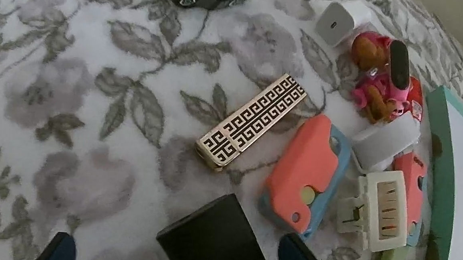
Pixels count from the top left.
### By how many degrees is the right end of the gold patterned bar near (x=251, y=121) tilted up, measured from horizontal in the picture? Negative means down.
39

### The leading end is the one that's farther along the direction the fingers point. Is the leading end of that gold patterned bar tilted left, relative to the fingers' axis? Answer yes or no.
no

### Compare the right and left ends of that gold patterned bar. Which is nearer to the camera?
the left end

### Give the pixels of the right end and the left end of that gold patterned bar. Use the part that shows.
(x=298, y=82) and (x=203, y=160)

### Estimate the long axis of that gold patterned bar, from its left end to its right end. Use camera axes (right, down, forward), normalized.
x=0.72, y=-0.57, z=0.39

